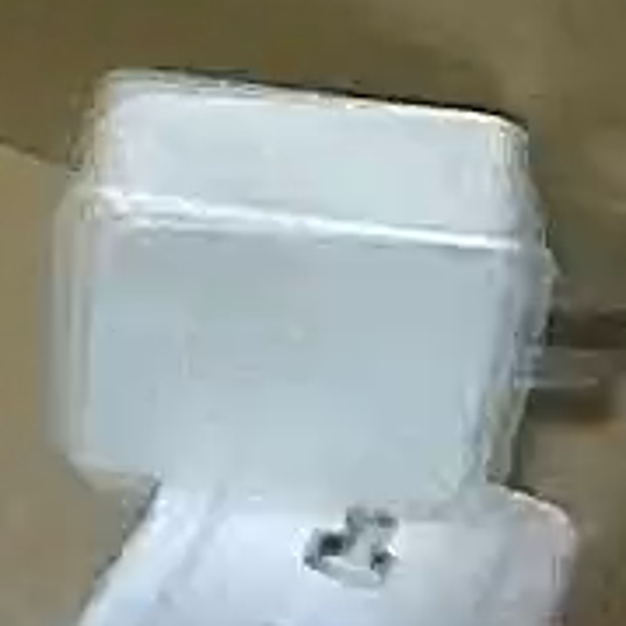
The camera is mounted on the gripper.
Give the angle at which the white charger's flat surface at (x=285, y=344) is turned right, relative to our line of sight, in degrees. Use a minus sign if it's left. -5
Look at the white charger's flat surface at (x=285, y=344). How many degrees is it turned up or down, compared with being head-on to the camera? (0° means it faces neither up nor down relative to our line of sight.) 44 degrees down
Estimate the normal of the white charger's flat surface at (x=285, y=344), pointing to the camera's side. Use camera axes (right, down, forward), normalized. x=-0.06, y=0.68, z=-0.73
